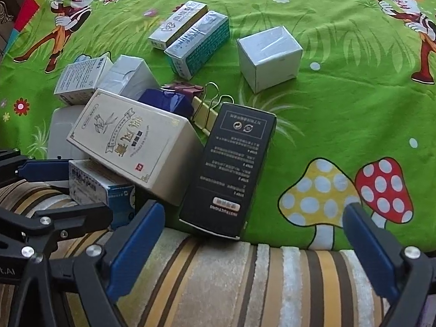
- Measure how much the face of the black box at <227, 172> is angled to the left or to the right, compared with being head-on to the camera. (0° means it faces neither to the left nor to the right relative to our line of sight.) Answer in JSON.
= {"direction": "left", "degrees": 8}
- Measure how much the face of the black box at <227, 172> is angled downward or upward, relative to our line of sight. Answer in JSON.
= {"direction": "up", "degrees": 15}
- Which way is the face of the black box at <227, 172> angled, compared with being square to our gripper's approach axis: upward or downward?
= up
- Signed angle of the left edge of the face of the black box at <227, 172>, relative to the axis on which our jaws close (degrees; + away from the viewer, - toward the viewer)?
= 2
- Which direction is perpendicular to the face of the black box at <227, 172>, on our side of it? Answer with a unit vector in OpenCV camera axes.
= x=-0.17, y=-0.30, z=-0.94
